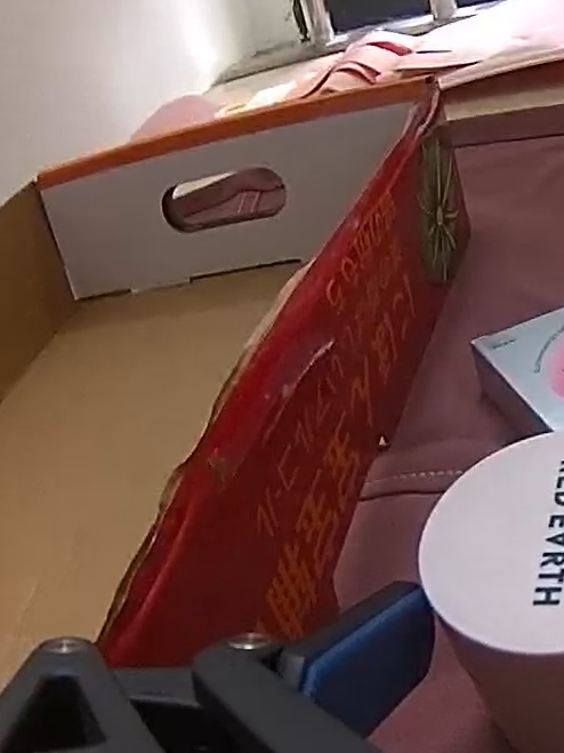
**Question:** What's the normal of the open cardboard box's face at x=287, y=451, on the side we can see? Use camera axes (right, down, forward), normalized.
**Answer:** [0.88, -0.03, -0.47]

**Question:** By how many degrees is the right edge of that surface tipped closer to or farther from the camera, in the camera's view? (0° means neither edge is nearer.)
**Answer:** farther by 62 degrees

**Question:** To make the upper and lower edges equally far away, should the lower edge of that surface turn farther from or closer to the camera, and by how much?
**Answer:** turn it farther from the camera by 1 degree

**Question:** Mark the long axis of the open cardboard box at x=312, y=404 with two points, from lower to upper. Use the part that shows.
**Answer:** x=176, y=701 and x=479, y=121

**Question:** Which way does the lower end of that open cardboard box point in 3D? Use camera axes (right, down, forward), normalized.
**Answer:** [-0.36, 0.58, -0.73]

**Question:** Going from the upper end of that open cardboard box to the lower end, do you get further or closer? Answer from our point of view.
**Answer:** closer

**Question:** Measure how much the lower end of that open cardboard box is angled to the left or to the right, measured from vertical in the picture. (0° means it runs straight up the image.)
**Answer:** left by 28 degrees

